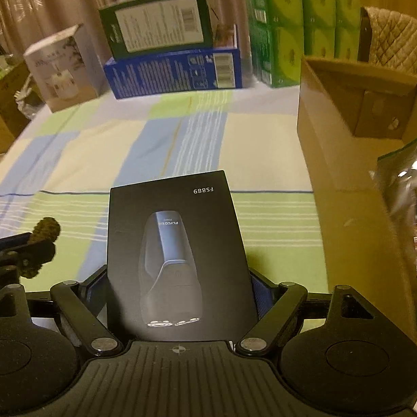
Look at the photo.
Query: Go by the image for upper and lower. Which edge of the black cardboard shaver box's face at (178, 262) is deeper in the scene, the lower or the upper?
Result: The upper edge
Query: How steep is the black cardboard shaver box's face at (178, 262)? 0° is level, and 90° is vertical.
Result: 6 deg
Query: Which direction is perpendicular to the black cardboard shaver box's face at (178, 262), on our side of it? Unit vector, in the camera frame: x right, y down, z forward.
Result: [-0.01, -0.54, -0.84]
